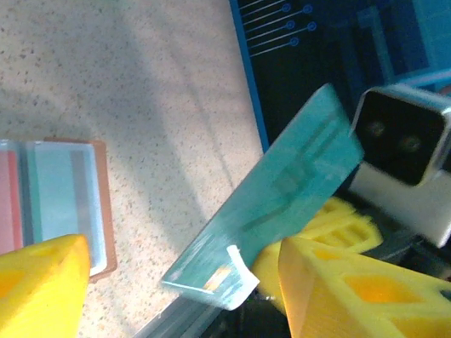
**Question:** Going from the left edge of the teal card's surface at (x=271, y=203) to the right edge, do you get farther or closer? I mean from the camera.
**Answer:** farther

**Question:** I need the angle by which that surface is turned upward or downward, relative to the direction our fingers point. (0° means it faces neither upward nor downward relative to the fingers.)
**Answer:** 0°

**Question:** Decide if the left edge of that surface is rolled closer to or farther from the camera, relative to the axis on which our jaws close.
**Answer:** closer to the camera

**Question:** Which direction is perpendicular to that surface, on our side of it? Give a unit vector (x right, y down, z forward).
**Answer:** [0.58, 0.48, -0.66]

